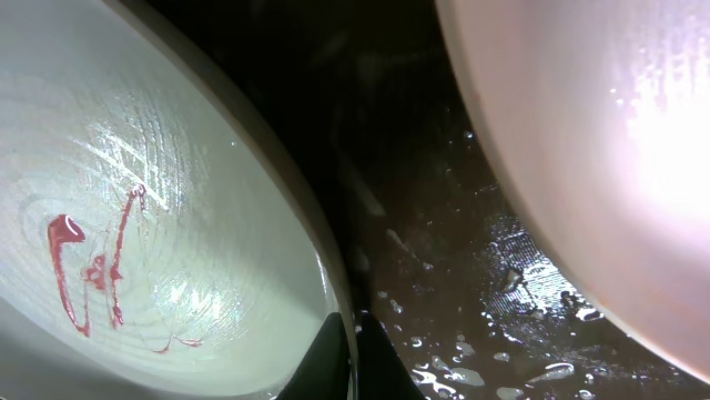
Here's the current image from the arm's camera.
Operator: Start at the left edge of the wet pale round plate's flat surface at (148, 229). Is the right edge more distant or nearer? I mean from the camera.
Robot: nearer
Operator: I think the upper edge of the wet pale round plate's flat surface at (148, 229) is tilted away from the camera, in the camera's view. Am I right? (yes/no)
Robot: no
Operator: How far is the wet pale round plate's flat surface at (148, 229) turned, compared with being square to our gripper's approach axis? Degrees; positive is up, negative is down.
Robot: -5
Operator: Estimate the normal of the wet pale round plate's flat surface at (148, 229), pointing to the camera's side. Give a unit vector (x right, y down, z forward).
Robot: [-0.23, 0.48, -0.85]
